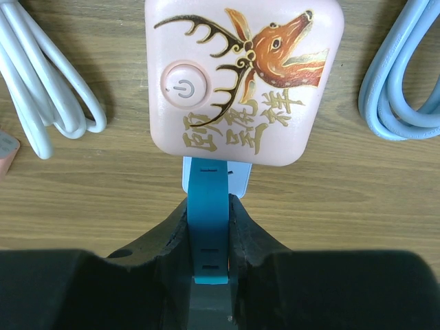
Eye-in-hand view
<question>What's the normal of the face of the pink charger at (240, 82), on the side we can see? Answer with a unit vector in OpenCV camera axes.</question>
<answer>[-0.05, 0.58, -0.81]</answer>
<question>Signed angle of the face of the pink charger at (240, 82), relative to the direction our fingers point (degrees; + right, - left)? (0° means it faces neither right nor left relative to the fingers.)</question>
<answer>-3</answer>
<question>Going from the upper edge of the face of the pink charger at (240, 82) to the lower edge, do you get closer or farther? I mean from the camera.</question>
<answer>farther</answer>
